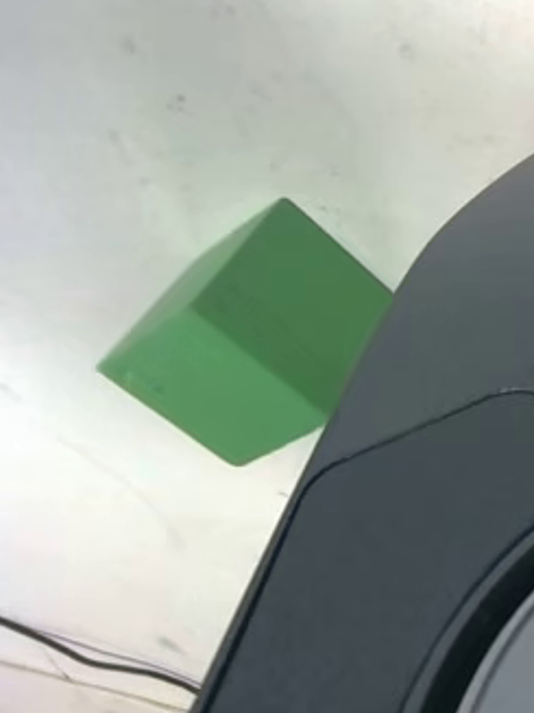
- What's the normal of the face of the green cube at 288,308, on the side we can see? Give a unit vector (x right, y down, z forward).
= (0.53, -0.34, -0.78)
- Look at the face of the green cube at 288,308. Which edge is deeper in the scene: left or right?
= Right.
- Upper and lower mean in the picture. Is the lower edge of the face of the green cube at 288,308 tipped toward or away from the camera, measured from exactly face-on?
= Toward.
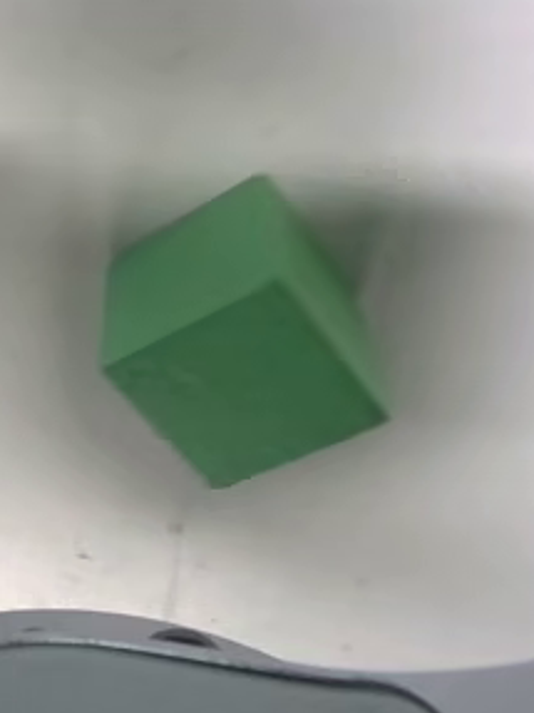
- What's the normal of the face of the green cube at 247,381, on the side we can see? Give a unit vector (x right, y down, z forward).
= (0.08, 0.61, -0.79)
